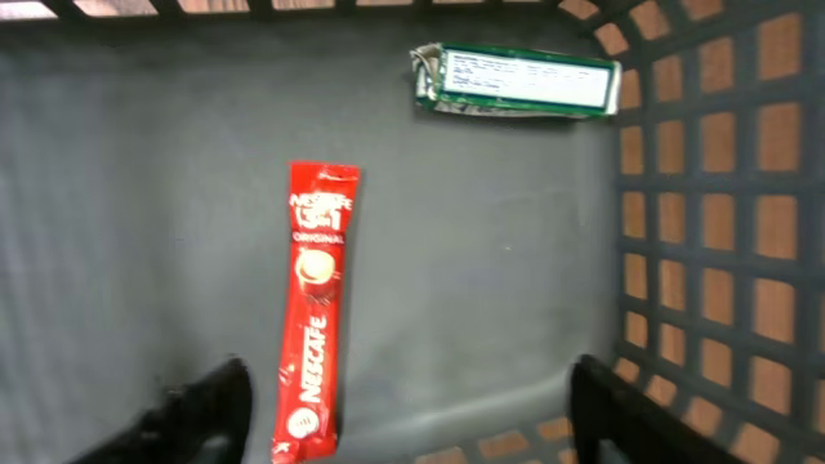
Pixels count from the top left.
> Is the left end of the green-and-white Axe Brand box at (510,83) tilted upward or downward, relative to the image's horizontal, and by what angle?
Upward by 4 degrees
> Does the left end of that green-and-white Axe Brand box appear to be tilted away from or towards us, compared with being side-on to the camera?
Towards us
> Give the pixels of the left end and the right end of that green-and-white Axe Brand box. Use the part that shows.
(408,76) and (621,91)
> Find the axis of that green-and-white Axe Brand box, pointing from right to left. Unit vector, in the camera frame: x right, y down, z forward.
x=-0.99, y=-0.01, z=-0.14
